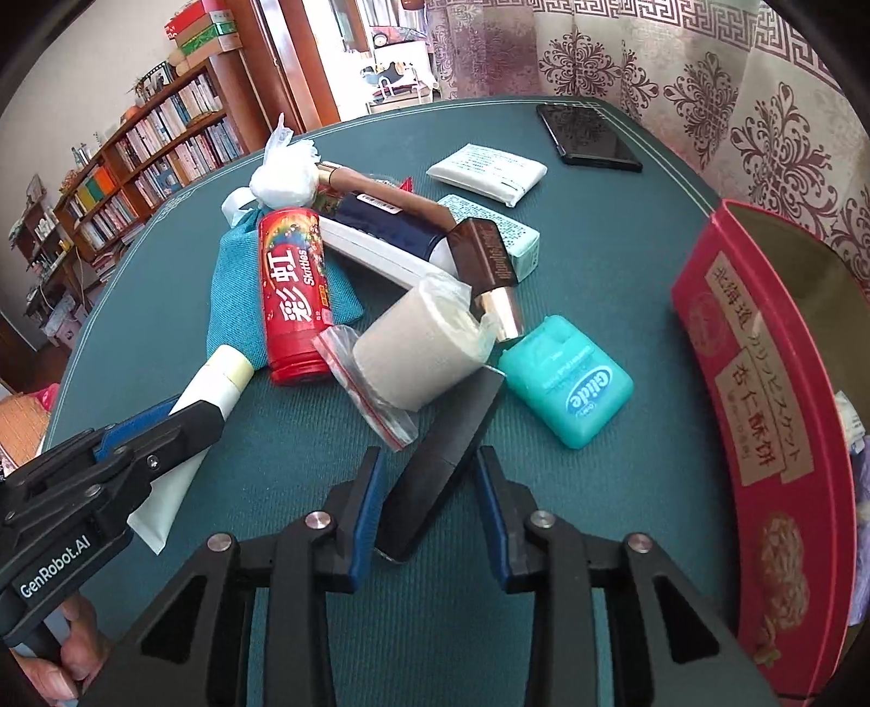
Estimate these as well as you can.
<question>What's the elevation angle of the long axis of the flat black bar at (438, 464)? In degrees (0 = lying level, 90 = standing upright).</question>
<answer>1 degree</answer>
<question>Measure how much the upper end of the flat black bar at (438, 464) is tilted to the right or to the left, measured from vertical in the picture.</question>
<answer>29 degrees right</answer>
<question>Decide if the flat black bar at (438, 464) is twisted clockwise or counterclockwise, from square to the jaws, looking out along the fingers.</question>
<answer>CW</answer>
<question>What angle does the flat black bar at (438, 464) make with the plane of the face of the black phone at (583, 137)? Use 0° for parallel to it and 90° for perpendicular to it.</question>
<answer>0 degrees</answer>
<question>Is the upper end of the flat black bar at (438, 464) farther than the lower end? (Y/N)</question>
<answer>Y</answer>
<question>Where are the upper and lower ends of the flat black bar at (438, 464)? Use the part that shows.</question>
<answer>(489, 366) and (383, 558)</answer>
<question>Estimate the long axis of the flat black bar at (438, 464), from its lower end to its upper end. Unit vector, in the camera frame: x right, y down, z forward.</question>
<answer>(0.47, -0.79, 0.40)</answer>
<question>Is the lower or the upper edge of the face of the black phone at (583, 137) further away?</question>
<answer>upper</answer>
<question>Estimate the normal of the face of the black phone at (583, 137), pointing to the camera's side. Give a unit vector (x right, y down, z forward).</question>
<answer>(-0.15, -0.51, -0.84)</answer>
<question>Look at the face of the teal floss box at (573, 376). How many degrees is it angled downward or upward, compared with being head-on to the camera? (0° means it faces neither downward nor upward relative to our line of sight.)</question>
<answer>27 degrees up</answer>
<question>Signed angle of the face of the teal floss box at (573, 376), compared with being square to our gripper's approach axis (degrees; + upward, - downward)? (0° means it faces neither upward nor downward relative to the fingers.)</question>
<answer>43</answer>
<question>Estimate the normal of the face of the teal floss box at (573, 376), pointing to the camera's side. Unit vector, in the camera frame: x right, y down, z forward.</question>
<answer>(-0.15, -0.50, -0.85)</answer>
